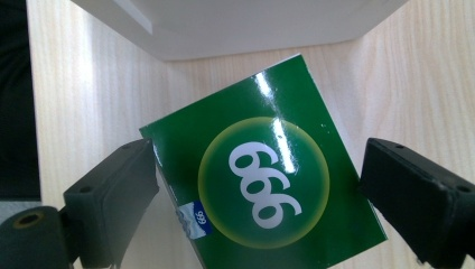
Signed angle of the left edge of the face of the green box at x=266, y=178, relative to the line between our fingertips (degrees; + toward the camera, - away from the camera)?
-3

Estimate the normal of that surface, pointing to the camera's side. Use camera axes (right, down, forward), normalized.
[-0.04, 0.00, -1.00]

